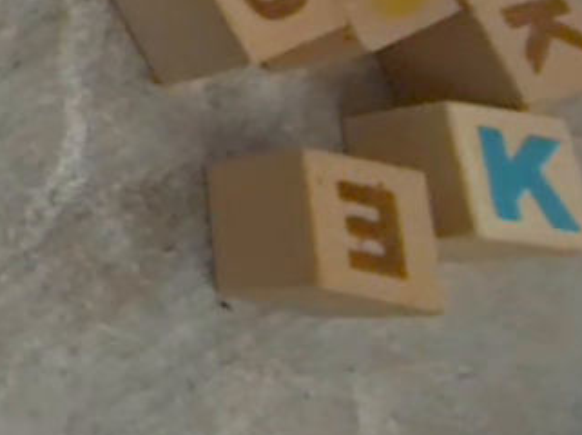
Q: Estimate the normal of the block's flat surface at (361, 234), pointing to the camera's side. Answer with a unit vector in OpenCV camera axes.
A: [0.68, -0.14, -0.72]
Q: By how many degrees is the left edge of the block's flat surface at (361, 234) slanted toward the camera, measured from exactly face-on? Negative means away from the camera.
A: 45
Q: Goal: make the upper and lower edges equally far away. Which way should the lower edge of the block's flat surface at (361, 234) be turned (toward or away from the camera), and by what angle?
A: turn it 11° away from the camera
